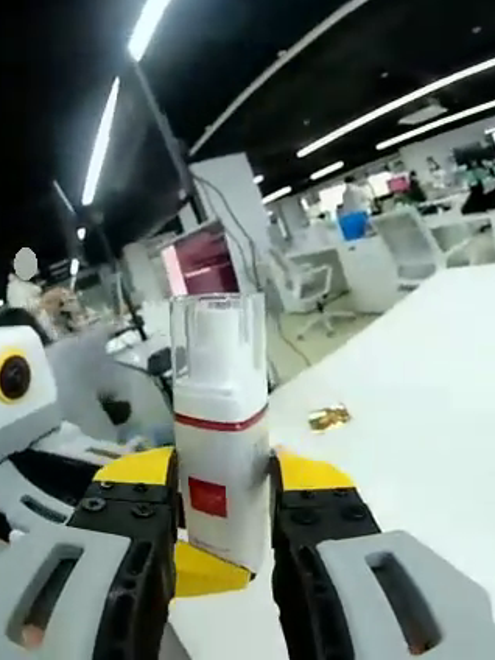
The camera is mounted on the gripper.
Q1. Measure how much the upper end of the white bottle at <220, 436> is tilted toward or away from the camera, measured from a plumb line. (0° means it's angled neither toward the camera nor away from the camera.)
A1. 5° away from the camera.

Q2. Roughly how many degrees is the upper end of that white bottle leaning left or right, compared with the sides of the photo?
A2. 5° left.

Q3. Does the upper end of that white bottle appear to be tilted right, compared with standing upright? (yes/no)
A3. Yes.

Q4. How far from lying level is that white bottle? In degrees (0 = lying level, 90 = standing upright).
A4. 72°.

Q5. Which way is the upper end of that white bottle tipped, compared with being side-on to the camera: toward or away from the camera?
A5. Toward the camera.

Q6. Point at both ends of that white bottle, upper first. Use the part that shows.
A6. <209, 295> and <233, 574>

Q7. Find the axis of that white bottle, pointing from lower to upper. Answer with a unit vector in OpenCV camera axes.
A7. [-0.07, -0.99, -0.09]

